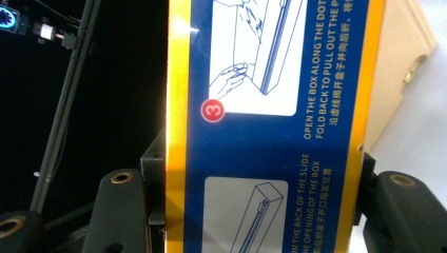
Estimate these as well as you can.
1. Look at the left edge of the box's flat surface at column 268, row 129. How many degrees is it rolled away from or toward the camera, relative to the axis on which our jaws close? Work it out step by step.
Normal (right, down, forward): (-0.04, 0.17, -0.99)
Line between the fingertips: (1.00, 0.01, 0.01)
Result: 3 deg away.
